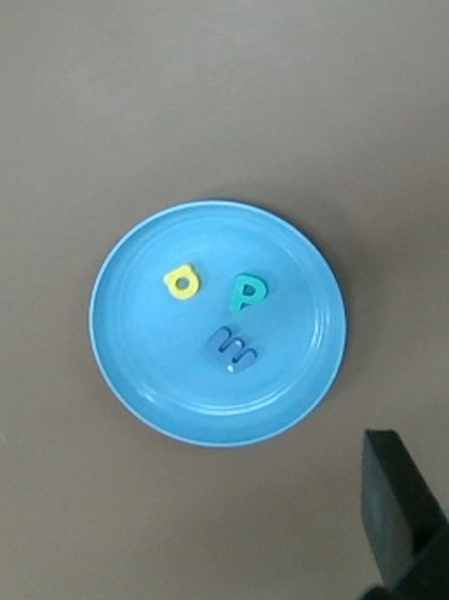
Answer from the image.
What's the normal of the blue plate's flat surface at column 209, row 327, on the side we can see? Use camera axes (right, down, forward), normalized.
(-0.04, 0.27, -0.96)
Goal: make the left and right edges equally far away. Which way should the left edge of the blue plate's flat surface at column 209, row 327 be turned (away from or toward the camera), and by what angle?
Turn it 4° toward the camera
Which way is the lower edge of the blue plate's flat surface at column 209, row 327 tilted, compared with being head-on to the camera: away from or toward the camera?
Away
